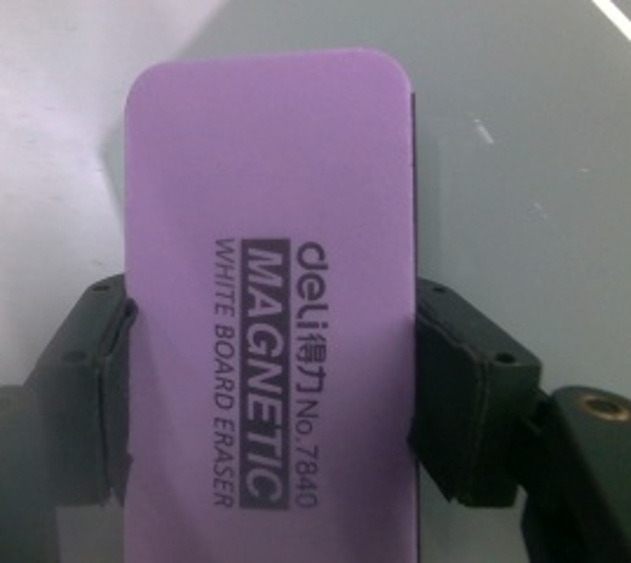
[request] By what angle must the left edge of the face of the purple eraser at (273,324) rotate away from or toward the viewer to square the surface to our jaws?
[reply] turn it toward the viewer by 9 deg
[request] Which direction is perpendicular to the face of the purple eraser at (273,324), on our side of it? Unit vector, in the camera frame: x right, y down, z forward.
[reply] x=0.04, y=-0.03, z=-1.00
